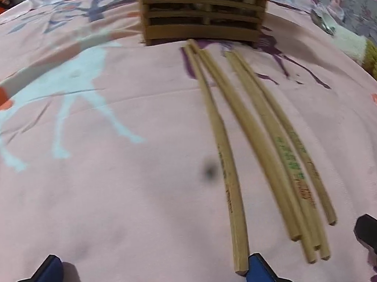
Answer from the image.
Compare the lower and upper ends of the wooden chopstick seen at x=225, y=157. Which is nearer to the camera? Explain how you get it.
Ends: upper x=189, y=44; lower x=246, y=274
Axis, lower to upper (right, down, forward): x=-0.12, y=-0.77, z=0.62
Result: the lower end

